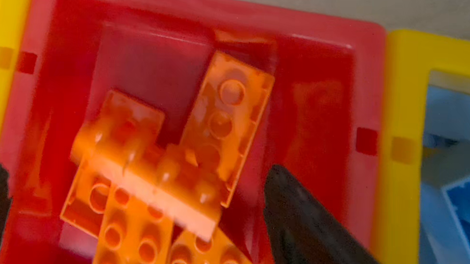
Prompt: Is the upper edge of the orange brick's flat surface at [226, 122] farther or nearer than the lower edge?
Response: nearer

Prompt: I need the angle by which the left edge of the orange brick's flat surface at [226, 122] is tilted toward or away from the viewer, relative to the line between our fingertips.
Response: away from the viewer by 12 deg

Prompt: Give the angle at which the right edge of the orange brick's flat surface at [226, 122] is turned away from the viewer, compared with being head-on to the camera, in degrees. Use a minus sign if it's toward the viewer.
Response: 4

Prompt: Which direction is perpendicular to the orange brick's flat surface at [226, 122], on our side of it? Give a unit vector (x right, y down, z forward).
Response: [0.08, 0.21, -0.97]

